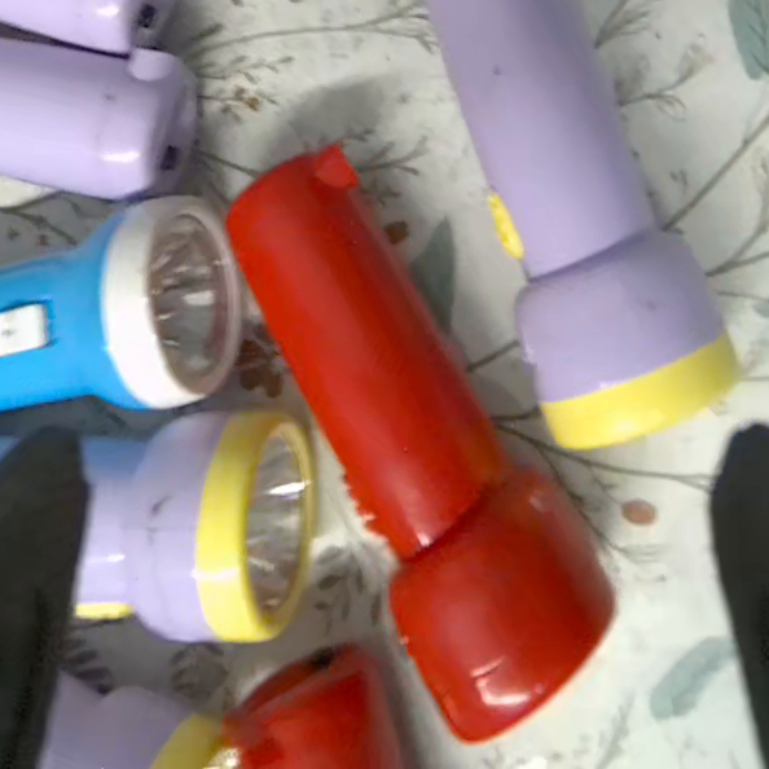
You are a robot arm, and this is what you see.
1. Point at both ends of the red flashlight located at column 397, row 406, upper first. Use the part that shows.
column 273, row 169 and column 549, row 697
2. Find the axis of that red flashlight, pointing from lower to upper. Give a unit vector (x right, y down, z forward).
x=-0.52, y=-0.85, z=0.01
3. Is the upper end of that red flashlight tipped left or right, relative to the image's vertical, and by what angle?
left by 28 deg
